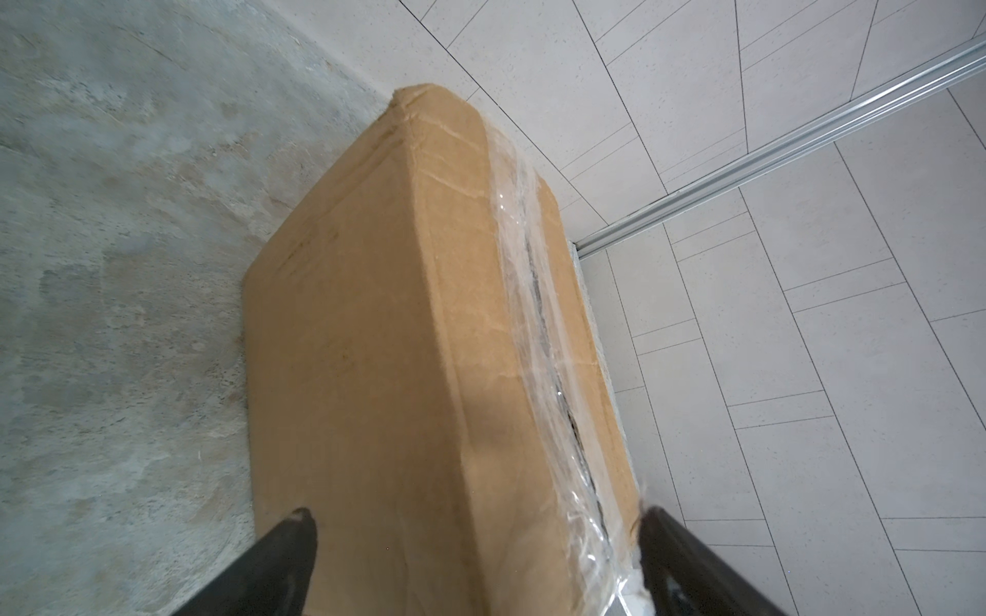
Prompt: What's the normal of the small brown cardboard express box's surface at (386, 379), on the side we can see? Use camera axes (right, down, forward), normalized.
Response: (-0.57, -0.11, -0.81)

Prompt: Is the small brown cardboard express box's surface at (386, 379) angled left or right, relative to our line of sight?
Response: left

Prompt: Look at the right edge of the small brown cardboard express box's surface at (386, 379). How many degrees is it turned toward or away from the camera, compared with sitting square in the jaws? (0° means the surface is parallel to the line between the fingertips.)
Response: 38 degrees toward

